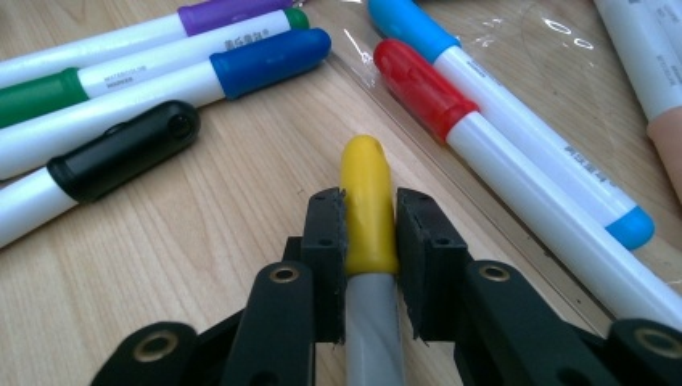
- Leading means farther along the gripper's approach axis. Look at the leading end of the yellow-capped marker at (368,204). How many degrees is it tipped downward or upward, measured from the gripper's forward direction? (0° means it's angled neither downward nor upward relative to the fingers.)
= 39° upward
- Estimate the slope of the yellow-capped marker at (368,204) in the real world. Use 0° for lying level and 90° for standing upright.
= 6°
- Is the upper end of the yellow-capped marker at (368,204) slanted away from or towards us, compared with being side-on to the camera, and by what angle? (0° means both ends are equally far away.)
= 32° away from us
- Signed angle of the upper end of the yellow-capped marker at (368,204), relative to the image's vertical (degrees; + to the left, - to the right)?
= 5
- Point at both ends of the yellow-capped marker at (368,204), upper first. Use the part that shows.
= (362,135) and (374,275)
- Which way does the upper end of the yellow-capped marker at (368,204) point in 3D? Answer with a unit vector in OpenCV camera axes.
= [-0.03, -0.84, 0.55]
